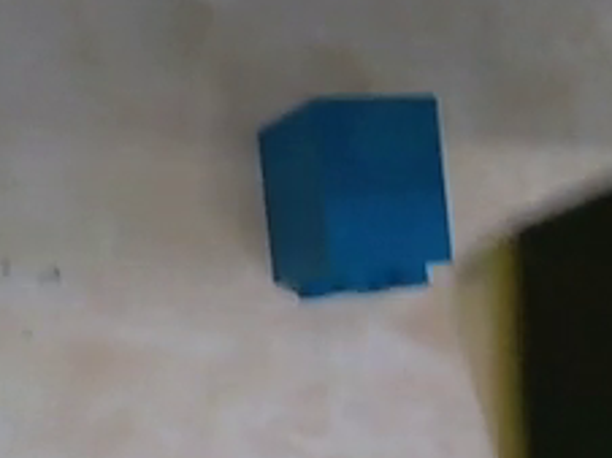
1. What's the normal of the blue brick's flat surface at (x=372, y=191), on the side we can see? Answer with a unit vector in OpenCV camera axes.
(0.41, -0.15, -0.90)
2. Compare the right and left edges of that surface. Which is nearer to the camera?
Left.
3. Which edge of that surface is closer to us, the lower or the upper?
Lower.
